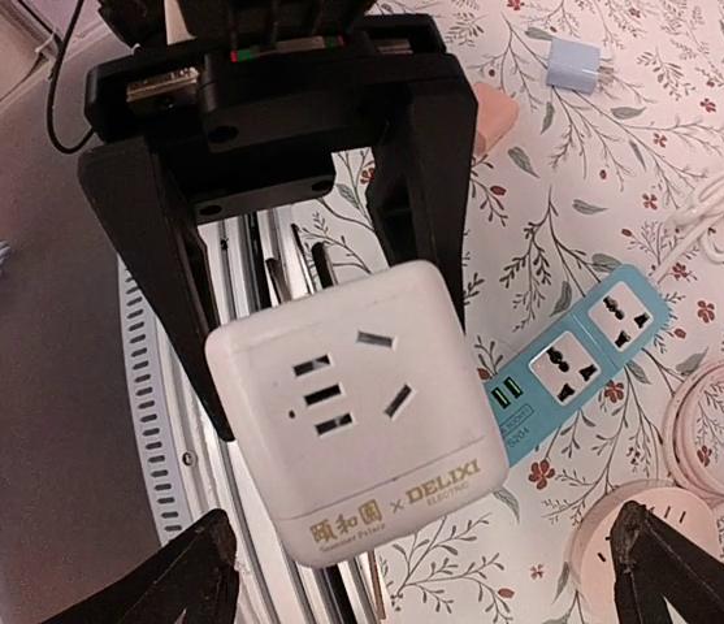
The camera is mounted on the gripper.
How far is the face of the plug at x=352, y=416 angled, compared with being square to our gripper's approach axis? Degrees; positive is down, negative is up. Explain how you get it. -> Normal (right, down, forward): (0.15, -0.16, -0.98)
Fingers: (0.11, -0.42, 0.90)
Result: -34
